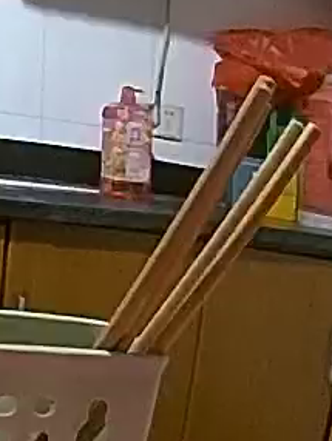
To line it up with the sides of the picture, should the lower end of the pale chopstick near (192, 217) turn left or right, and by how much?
turn it 31 deg right

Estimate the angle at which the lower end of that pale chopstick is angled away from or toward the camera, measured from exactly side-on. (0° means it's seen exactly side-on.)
0 deg

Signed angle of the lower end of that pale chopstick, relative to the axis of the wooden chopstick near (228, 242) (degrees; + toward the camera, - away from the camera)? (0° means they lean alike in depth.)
-2

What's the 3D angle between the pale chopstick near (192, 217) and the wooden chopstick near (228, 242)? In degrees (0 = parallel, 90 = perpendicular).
5 deg

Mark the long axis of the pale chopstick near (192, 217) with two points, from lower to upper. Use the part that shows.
(107, 353) and (270, 79)

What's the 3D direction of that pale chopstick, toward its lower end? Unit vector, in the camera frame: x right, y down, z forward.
[-0.54, 0.84, 0.02]

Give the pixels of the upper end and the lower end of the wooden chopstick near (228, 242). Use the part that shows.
(311, 124) and (139, 359)

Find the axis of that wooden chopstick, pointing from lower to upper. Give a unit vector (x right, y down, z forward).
[0.61, -0.79, 0.01]

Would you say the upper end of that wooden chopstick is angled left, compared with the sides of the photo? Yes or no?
no

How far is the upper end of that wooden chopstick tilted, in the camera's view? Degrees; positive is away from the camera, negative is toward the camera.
2

